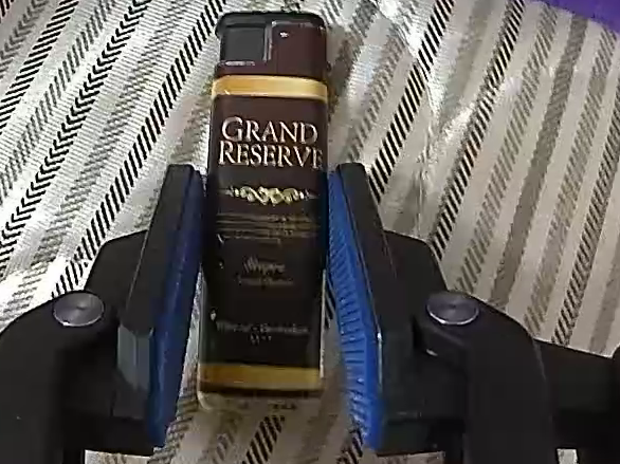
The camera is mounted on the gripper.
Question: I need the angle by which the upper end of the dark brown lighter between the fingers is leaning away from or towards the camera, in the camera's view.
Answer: Away from the camera by 8°.

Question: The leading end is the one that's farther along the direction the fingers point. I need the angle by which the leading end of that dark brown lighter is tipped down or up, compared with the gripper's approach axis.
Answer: Up by 52°.

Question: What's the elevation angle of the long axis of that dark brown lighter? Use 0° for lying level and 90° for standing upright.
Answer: 3°.

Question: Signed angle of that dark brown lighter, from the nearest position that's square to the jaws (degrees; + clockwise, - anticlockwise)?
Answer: 5

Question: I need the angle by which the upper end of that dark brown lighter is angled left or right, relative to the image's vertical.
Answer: Right by 4°.

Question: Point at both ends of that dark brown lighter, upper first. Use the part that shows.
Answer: 276,11 and 251,397

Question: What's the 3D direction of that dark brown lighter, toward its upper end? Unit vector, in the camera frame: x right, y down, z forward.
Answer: [0.05, -1.00, 0.08]

